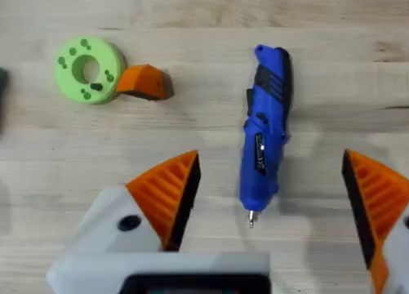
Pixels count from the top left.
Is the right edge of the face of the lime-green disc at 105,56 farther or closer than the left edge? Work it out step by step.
Normal (right, down, forward): (-0.25, 0.04, -0.97)
Result: closer

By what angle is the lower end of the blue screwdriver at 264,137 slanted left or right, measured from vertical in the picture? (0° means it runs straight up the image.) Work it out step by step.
Ends: lower 251,227; upper 278,47
Result: left by 9 deg

